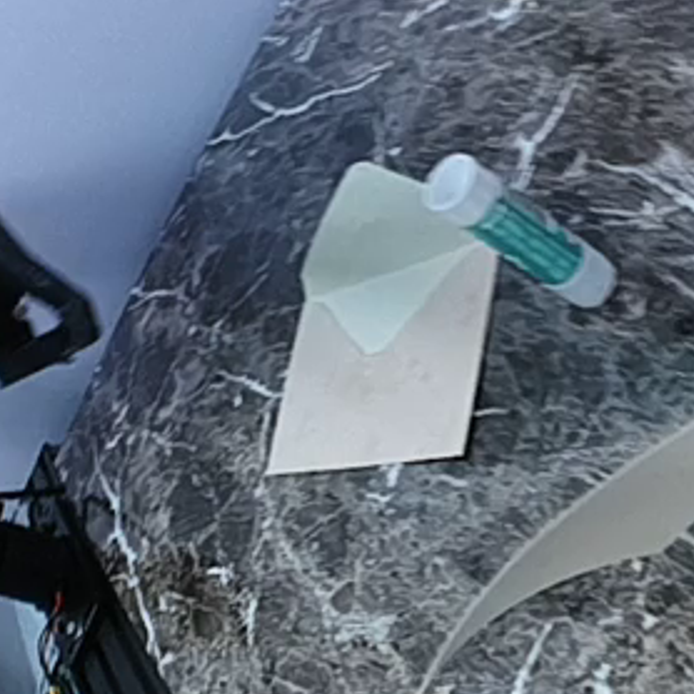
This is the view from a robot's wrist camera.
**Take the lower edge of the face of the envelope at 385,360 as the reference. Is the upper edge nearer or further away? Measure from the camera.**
further away

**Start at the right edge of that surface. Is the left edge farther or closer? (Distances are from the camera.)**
farther

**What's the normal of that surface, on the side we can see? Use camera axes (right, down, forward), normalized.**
[-0.77, -0.37, -0.52]

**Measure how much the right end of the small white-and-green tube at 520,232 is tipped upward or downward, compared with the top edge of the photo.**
35 degrees downward

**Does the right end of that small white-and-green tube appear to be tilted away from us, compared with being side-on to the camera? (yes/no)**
yes

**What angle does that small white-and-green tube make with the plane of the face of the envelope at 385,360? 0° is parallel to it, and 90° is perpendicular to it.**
90 degrees

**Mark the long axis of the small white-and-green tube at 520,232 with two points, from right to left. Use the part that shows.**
608,295 and 432,171

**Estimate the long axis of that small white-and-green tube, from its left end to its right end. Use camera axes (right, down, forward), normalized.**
[0.76, 0.37, 0.53]

